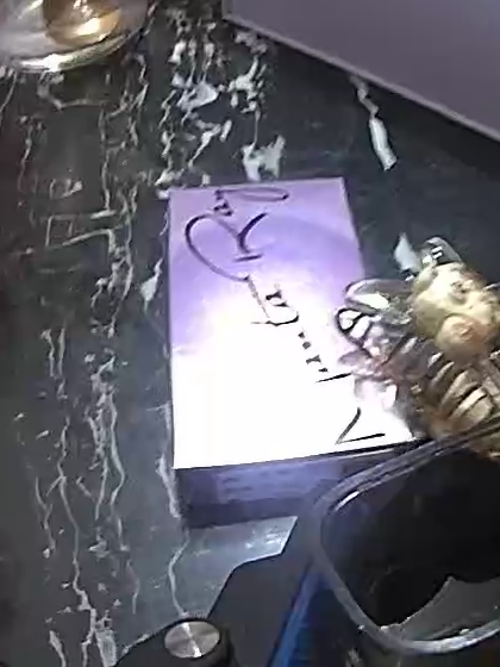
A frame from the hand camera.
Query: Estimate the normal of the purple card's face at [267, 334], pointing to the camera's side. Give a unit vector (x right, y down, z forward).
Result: (-0.04, -0.65, -0.76)
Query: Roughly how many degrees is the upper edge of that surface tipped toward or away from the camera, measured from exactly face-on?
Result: 40 deg away
